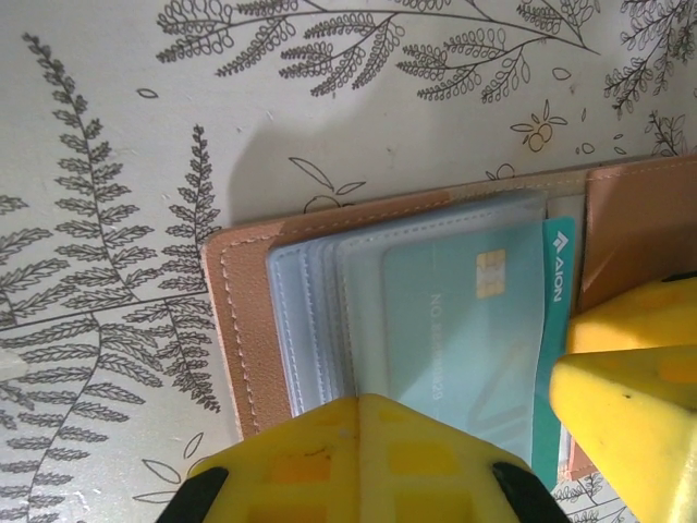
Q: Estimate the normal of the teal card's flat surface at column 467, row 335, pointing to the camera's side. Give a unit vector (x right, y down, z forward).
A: (0.35, 0.20, -0.92)
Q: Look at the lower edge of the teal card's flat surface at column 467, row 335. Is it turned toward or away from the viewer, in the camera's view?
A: Away
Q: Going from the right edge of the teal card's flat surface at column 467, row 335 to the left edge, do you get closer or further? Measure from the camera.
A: Closer
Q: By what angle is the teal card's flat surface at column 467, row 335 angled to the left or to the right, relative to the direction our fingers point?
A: 22° right
